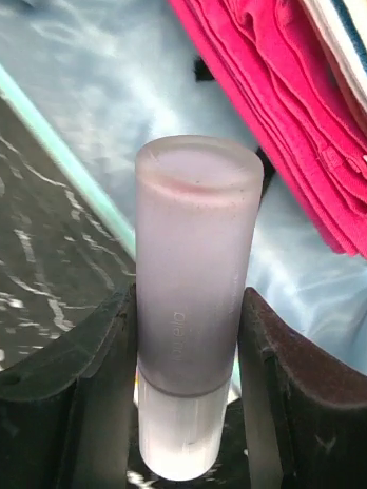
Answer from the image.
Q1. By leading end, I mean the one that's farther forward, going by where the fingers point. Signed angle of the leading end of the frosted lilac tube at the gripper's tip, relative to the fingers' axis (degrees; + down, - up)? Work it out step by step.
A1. Ends: upper (195, 136); lower (181, 480)
Axis, lower to upper (right, down, forward): [0.03, -0.88, -0.48]
Fingers: [0.02, -0.77, 0.63]
Result: -68

